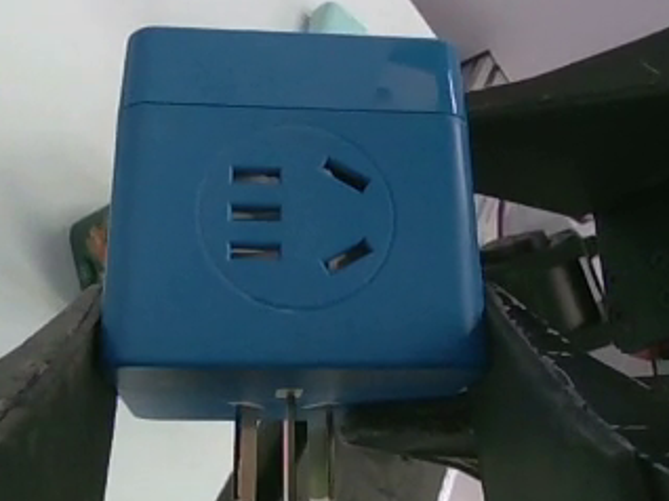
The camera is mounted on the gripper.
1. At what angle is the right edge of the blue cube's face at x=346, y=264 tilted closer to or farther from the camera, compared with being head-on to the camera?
6° farther from the camera
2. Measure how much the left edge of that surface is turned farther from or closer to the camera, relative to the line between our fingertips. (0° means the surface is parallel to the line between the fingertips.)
4° closer to the camera
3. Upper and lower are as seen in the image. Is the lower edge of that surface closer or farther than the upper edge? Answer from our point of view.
Closer
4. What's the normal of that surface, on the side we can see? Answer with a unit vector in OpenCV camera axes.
[0.09, -0.34, -0.94]
